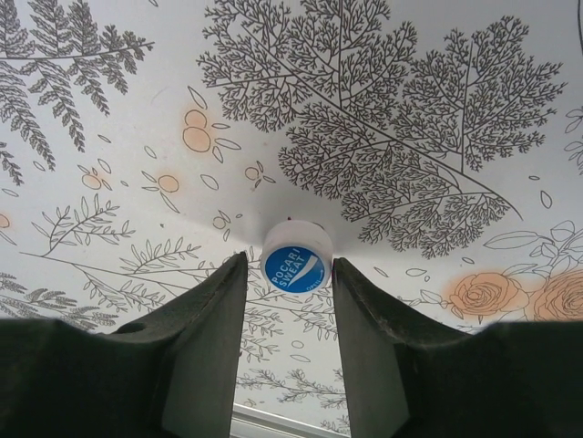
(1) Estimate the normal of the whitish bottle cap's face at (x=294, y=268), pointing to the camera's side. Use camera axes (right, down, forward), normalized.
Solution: (-0.09, 0.38, -0.92)
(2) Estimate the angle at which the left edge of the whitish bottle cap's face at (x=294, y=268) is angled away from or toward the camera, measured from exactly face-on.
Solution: 6 degrees away
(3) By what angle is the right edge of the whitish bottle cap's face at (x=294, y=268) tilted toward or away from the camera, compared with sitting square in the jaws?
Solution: 5 degrees toward
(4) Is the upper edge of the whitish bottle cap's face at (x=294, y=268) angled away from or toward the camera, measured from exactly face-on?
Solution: toward
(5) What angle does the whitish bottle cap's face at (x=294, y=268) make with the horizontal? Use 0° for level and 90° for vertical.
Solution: 9 degrees
